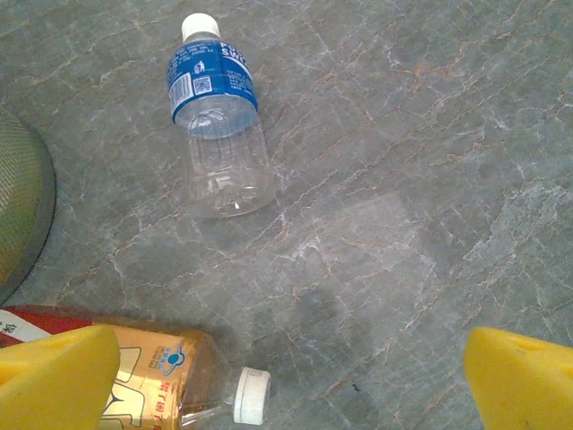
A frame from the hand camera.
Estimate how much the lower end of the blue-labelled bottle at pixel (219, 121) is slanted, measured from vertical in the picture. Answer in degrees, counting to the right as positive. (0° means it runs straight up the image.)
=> 12
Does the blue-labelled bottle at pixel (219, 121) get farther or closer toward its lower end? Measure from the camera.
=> closer
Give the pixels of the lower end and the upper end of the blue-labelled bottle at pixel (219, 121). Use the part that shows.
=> (239, 215) and (196, 14)
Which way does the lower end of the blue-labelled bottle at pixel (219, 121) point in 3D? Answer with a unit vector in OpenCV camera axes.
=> x=0.24, y=0.95, z=-0.21
